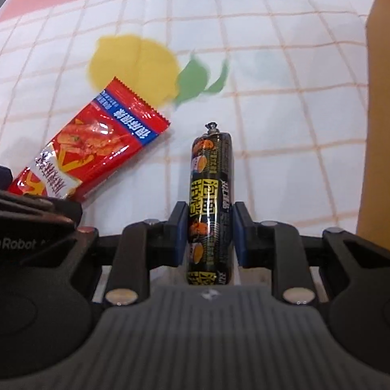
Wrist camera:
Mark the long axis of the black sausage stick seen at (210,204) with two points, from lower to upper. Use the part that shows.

(207,284) and (212,122)

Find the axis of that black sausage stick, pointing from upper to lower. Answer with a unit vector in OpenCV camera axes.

(-0.05, 0.91, -0.40)

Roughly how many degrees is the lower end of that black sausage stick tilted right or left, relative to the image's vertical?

2° left

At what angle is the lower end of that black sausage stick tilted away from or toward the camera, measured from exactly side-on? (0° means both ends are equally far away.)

24° toward

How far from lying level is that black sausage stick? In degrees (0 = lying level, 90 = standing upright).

3°

